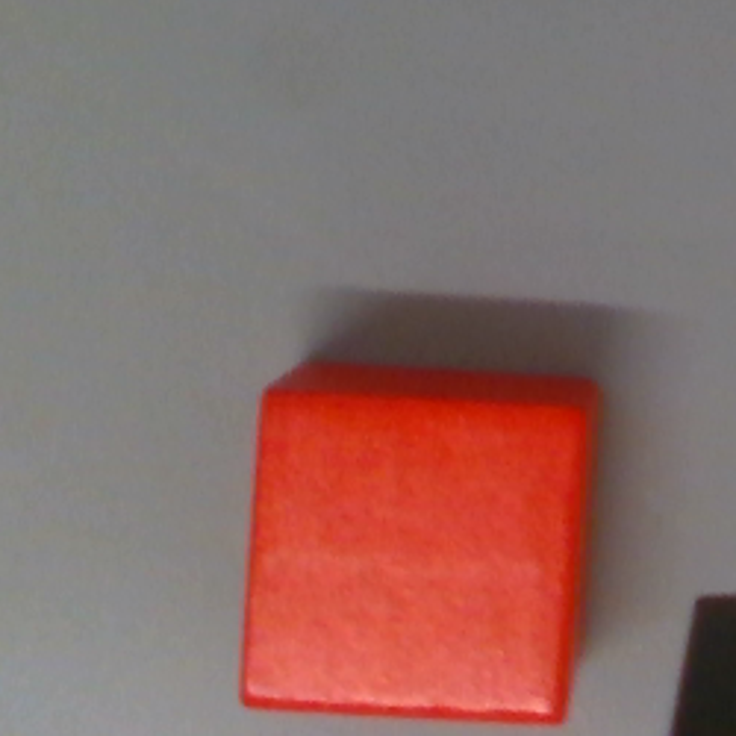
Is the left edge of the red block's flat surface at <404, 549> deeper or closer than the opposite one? Deeper
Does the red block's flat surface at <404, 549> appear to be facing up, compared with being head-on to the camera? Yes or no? No
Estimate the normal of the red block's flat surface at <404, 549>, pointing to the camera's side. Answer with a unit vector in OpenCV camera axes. x=-0.18, y=0.17, z=-0.97
